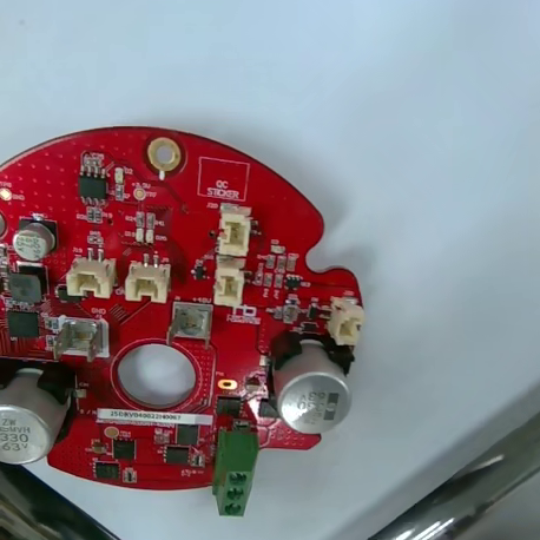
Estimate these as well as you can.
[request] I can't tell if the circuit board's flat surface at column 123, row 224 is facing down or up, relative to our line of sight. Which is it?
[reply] Down.
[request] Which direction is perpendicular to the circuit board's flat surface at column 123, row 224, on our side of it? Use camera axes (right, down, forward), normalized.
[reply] [0.09, 0.35, -0.93]
